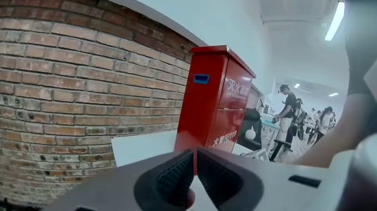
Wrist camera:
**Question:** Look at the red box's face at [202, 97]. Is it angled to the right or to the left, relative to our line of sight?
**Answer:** to the left

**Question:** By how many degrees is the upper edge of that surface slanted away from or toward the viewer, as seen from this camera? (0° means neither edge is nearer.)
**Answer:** 5 deg away from the viewer

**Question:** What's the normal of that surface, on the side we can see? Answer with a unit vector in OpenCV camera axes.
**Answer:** x=-0.74, y=-0.01, z=-0.68

